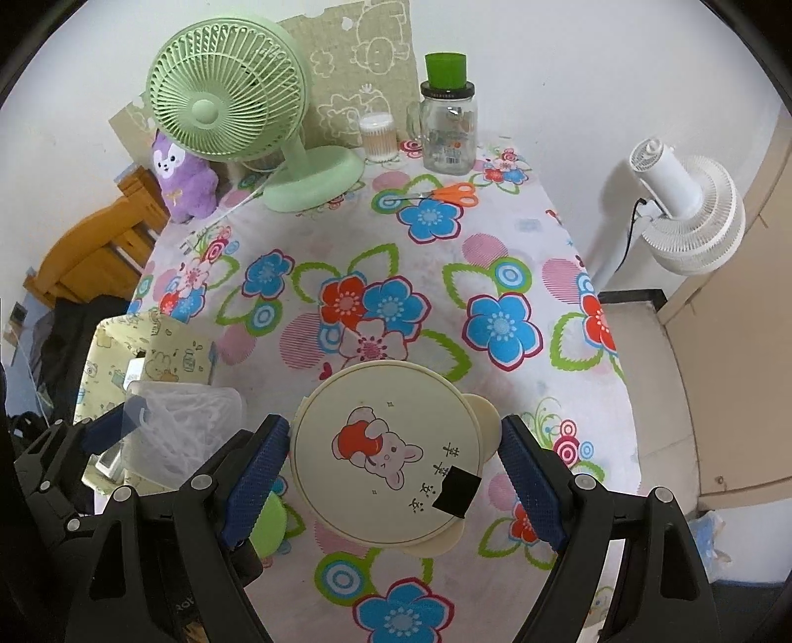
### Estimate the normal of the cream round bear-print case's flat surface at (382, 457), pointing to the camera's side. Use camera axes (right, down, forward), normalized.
[-0.03, -0.37, -0.93]

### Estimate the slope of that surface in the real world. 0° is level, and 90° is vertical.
9°

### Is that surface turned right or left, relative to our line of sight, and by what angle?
4° left

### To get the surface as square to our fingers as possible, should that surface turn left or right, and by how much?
turn it 3° right

